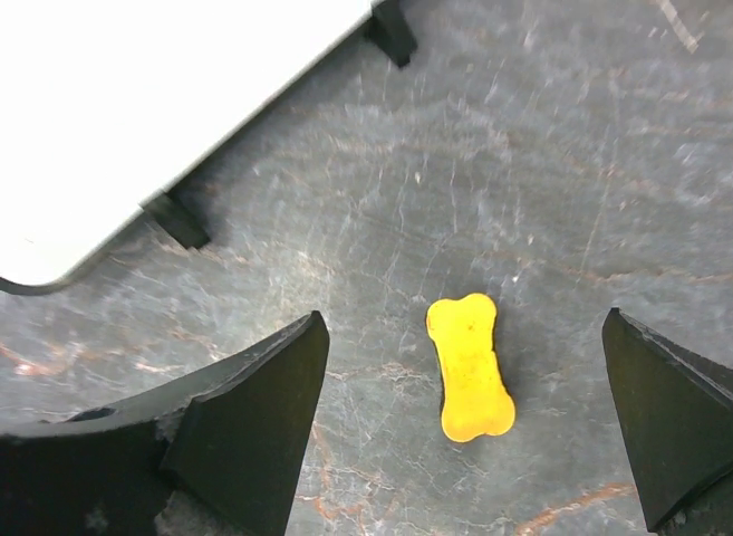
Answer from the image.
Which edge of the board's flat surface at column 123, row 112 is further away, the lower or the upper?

Lower

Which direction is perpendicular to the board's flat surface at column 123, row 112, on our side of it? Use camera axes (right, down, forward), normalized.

x=0.35, y=0.39, z=-0.85

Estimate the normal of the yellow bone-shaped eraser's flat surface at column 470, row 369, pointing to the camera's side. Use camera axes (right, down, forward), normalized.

x=-0.17, y=-0.15, z=-0.97

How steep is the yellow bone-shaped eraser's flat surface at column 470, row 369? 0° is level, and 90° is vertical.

1 deg

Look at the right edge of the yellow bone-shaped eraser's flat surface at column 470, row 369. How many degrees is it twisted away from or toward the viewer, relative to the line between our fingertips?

Away by 2 deg

